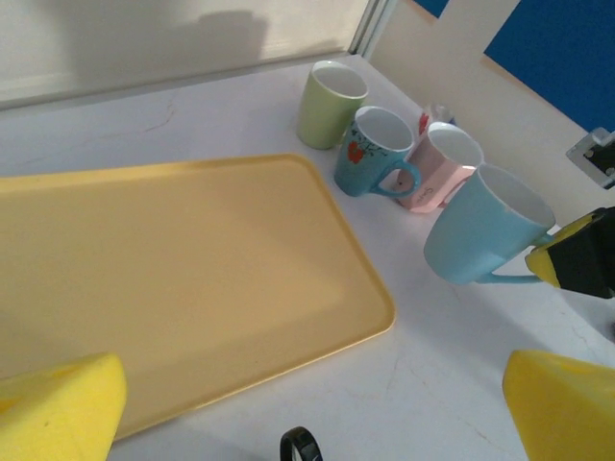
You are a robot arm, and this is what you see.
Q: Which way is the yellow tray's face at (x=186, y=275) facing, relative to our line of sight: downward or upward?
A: up
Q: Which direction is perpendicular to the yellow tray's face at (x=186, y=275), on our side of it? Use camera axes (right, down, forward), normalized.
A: (0.31, -0.58, -0.75)
